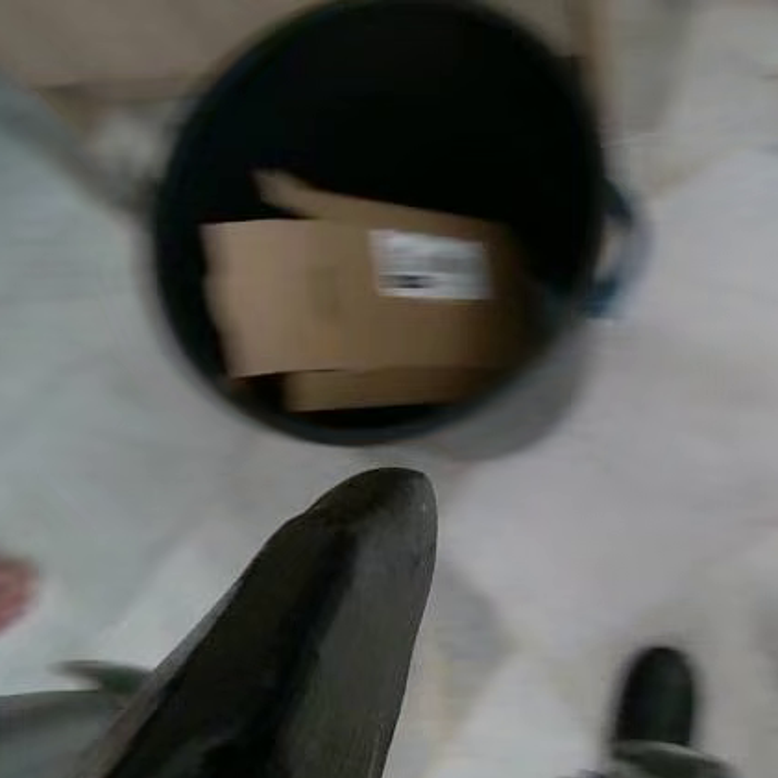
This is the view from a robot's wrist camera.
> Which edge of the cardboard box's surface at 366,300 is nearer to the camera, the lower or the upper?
the lower edge
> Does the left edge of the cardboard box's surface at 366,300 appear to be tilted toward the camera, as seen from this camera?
yep
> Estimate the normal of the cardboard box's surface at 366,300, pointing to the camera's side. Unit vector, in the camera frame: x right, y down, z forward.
x=0.47, y=-0.13, z=-0.87
